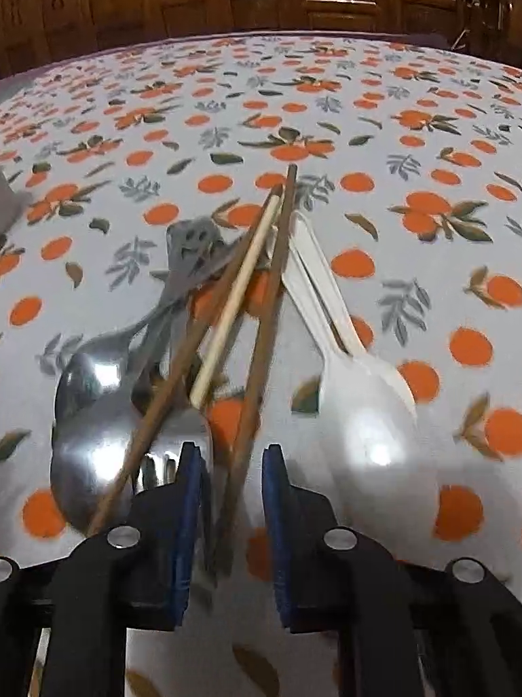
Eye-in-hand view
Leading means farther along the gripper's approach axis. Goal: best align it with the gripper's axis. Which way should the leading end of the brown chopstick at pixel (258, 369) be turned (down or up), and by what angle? turn it 46° down
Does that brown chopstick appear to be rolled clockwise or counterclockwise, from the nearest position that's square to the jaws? clockwise
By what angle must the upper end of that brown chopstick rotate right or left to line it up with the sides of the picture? turn it 11° left
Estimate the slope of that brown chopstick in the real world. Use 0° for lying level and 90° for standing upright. 4°
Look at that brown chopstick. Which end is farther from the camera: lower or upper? the upper end
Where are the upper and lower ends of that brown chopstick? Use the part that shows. (295, 165) and (216, 572)
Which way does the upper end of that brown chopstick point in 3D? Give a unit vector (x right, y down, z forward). (0.16, -0.85, 0.51)
